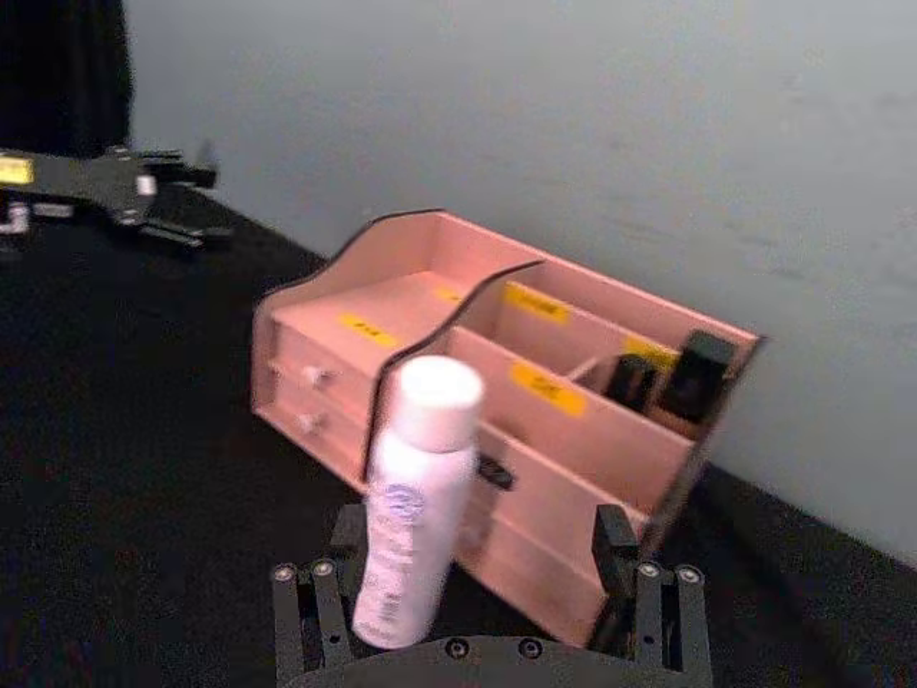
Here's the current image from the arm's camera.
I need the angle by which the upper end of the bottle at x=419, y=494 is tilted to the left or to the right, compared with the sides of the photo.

10° right

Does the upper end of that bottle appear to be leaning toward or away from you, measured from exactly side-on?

toward

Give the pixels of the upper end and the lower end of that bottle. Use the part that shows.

x=443, y=356 and x=392, y=650

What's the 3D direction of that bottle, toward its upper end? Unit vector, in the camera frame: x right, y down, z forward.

[0.16, -0.90, -0.41]

